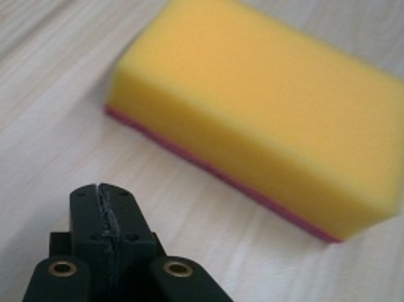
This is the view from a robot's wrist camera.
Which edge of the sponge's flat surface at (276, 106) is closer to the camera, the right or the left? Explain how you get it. Normal (right, down, forward): x=0.43, y=-0.48, z=-0.76
Result: left
